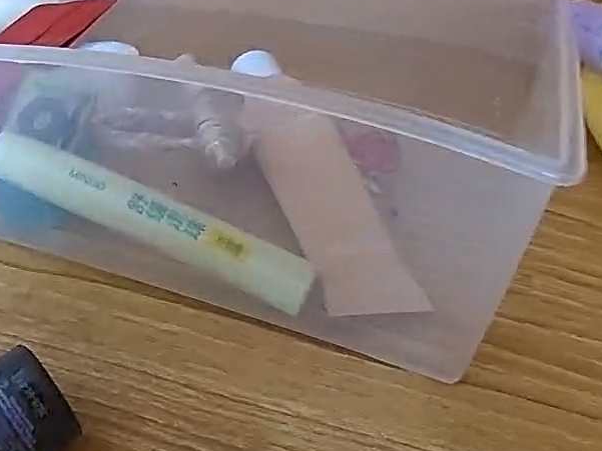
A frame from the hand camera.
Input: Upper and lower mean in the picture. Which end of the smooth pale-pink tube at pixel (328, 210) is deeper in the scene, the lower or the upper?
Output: The lower end
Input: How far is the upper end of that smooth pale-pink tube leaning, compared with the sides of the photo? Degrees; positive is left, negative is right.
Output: 29
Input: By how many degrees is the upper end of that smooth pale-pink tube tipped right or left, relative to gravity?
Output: Left by 31°
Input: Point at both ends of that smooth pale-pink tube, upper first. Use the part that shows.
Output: (261, 92) and (393, 331)
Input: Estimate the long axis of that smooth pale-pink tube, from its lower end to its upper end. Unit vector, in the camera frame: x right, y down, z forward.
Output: x=-0.45, y=-0.77, z=-0.44
